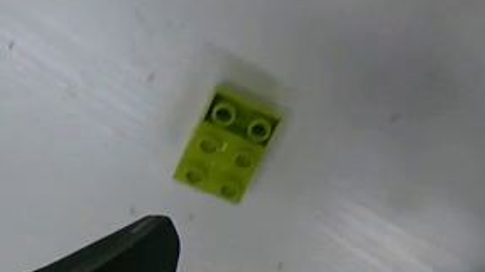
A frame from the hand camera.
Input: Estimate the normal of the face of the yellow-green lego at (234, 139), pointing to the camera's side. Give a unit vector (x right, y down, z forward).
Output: [-0.03, 0.37, -0.93]
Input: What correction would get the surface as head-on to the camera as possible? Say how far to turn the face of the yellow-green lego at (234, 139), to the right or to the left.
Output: Turn it right by 3°.
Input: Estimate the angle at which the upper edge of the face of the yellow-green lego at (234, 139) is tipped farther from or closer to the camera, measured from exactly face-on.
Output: Closer by 22°.
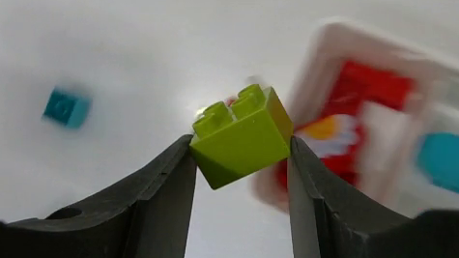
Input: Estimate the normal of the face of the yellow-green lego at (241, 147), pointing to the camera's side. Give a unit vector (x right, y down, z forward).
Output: [-0.13, 0.39, -0.91]
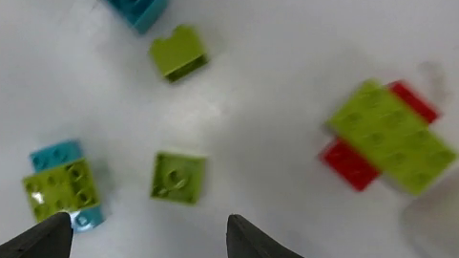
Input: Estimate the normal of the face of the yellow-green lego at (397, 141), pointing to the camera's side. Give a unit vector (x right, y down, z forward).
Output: [0.01, -0.03, -1.00]
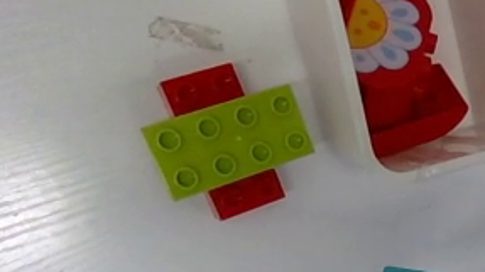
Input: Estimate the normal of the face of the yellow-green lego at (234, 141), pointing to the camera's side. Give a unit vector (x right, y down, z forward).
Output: [0.17, -0.05, -0.98]
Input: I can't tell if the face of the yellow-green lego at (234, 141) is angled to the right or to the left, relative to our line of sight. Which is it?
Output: Right.
